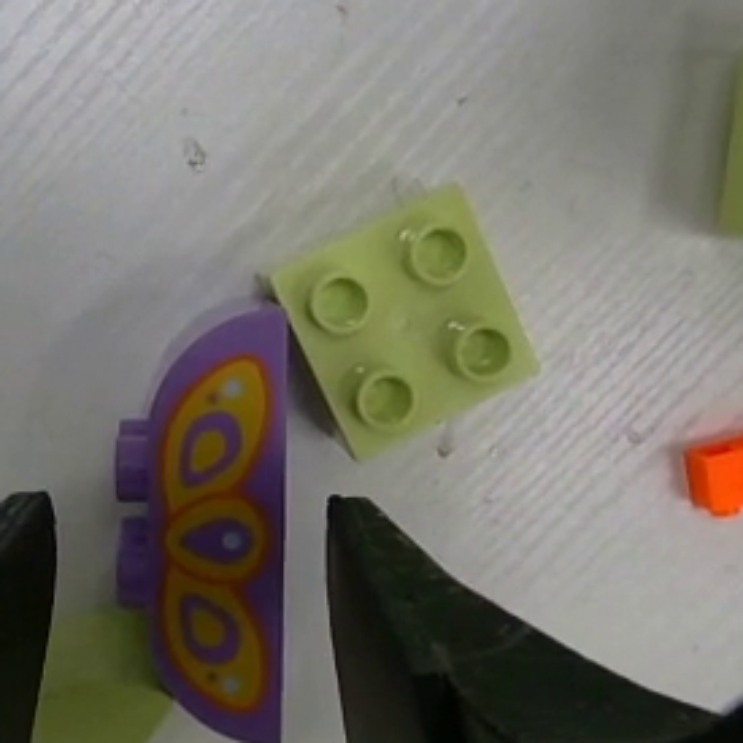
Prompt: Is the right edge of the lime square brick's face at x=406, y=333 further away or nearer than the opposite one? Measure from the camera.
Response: Further away

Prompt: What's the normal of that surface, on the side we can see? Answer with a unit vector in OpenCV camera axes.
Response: [0.20, 0.09, -0.97]

